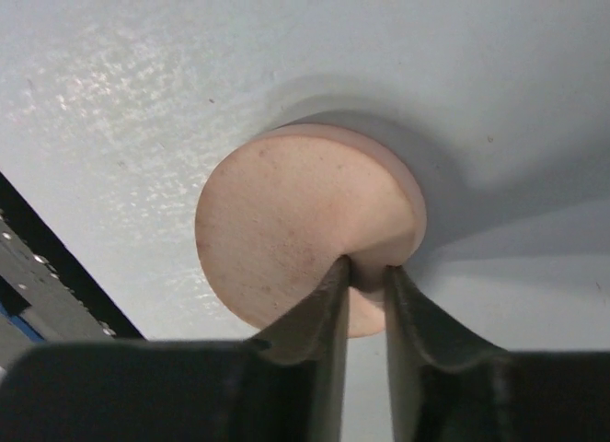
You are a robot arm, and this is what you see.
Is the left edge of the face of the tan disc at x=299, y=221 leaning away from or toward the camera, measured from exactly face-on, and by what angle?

away from the camera by 20°

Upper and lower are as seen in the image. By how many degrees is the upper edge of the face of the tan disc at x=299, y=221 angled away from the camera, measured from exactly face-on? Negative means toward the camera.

-29

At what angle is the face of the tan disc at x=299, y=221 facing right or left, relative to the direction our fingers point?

left by 10°

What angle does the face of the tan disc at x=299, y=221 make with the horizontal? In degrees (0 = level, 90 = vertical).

7°

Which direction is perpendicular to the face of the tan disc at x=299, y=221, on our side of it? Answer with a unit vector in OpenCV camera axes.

[-0.30, 0.45, -0.84]

